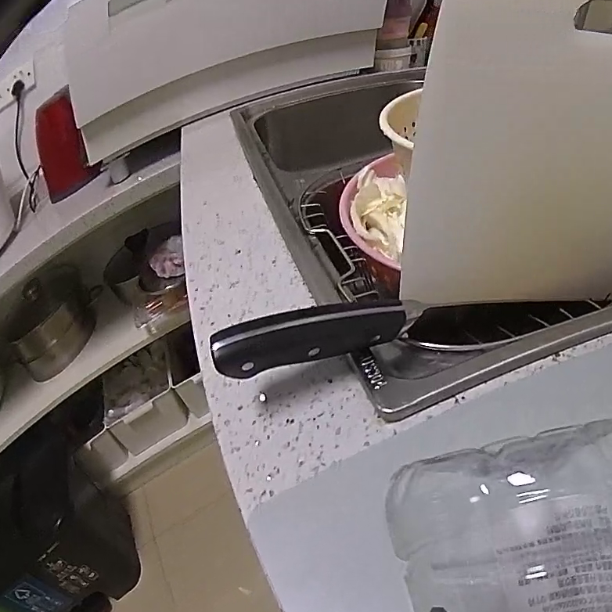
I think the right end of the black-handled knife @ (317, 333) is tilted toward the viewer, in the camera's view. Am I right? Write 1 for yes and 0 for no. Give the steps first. Ends: right (424, 313); left (212, 361)
Axis, left to right (right, down, forward): (0.95, -0.15, 0.27)
Result: 0
